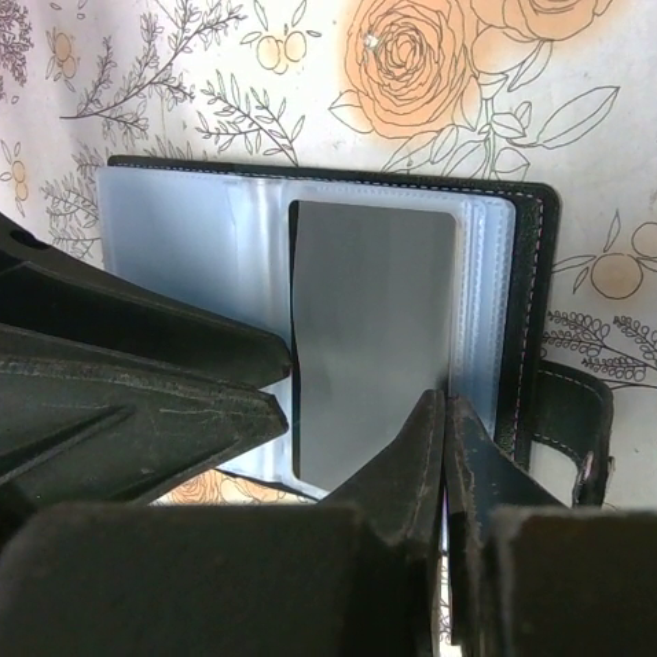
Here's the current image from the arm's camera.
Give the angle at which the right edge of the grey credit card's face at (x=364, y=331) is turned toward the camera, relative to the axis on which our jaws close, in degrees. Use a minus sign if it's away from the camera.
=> 28
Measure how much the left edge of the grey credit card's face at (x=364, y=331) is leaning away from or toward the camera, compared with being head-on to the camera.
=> 37° away
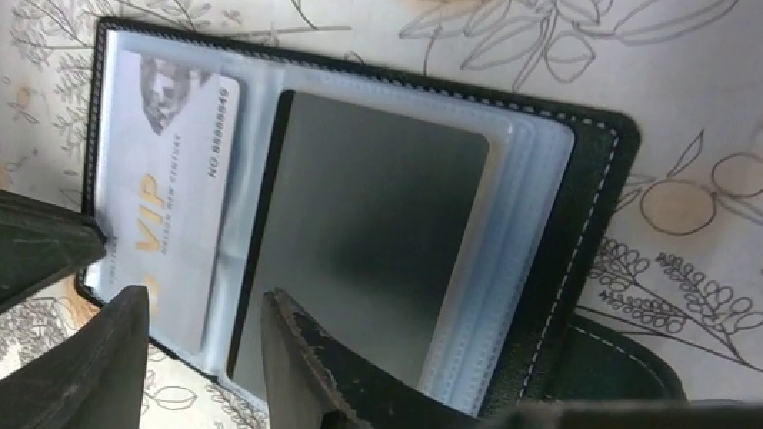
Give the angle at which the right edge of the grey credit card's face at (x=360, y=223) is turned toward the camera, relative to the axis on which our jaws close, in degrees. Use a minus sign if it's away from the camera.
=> 41
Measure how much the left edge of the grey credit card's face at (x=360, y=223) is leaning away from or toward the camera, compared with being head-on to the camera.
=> 28° away
